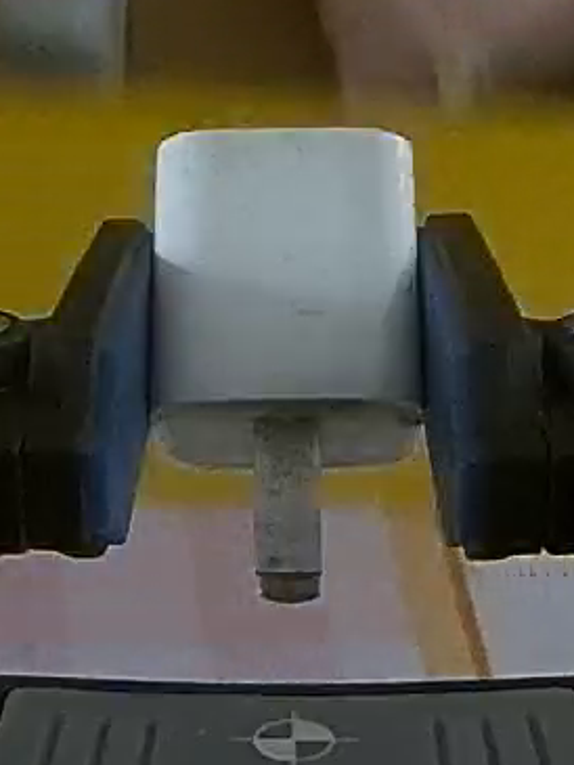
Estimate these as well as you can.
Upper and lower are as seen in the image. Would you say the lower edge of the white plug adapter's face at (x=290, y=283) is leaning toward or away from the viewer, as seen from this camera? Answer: toward the viewer
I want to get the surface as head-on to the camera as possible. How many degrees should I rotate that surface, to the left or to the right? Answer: turn it 2 deg to the right
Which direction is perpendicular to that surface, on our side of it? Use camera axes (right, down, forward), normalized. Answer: x=-0.03, y=-0.48, z=-0.87
